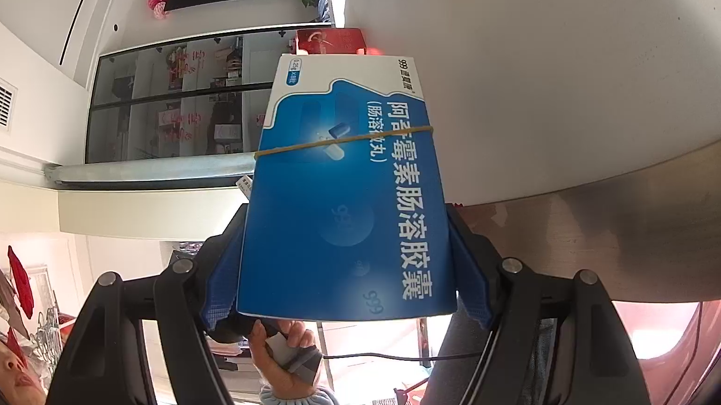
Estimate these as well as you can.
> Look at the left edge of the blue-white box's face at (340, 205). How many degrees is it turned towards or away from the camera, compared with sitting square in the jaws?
towards by 1°
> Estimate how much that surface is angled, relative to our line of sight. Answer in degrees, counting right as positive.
0
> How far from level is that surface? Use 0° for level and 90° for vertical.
85°
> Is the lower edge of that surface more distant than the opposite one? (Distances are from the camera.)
no
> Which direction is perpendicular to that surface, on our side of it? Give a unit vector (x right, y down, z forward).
(0.06, -0.38, -0.92)
